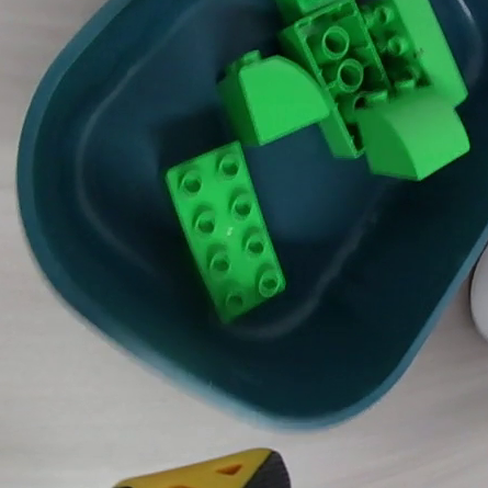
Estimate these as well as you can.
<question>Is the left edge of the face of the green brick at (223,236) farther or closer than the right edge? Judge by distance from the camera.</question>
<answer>closer</answer>
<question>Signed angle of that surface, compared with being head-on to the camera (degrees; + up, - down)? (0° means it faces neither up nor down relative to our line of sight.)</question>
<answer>-9</answer>
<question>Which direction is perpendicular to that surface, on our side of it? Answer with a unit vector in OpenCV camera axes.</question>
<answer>[0.31, 0.17, -0.93]</answer>
